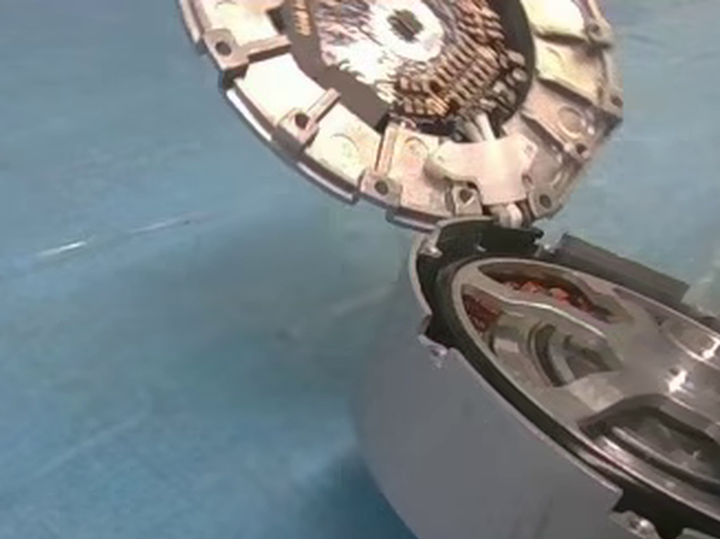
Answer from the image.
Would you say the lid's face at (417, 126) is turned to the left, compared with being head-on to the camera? No.
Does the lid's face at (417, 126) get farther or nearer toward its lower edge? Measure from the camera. Nearer.
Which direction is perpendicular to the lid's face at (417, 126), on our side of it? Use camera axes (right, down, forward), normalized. x=0.36, y=-0.46, z=-0.81
